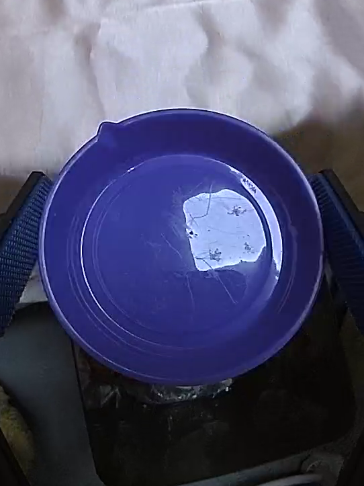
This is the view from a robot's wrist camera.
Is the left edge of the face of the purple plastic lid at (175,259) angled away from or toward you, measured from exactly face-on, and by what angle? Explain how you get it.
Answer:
Normal (right, down, forward): x=0.01, y=-0.27, z=-0.96
Result: 0°
